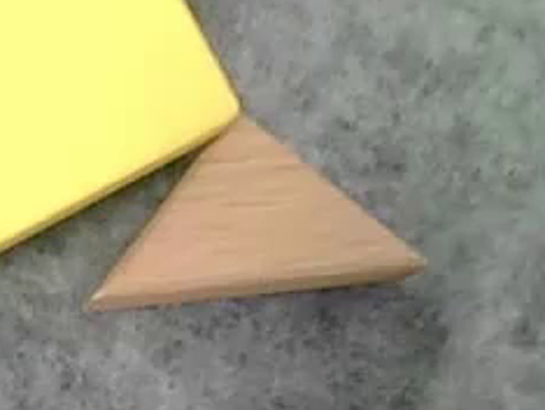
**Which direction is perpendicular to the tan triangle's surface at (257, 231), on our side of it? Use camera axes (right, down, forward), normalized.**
(0.41, -0.31, -0.86)

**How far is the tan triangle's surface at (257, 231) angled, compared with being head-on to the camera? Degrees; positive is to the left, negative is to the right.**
-25

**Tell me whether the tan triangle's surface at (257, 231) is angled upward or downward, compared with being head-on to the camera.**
up

